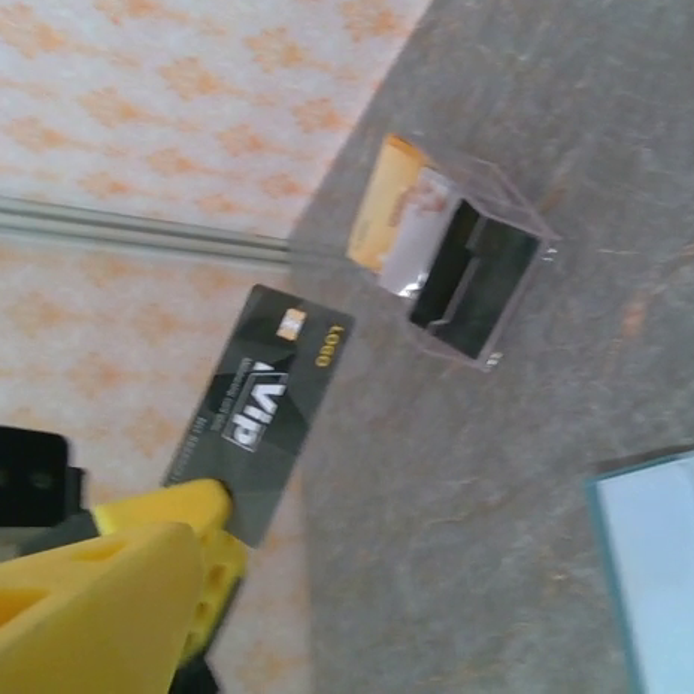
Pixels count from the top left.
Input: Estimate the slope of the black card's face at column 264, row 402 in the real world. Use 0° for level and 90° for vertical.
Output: 39°
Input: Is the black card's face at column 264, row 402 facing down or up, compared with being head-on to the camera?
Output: Up
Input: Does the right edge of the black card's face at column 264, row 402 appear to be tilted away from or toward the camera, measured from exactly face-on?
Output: Toward
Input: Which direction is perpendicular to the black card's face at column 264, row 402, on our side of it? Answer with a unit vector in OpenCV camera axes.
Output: (-0.49, -0.21, -0.84)
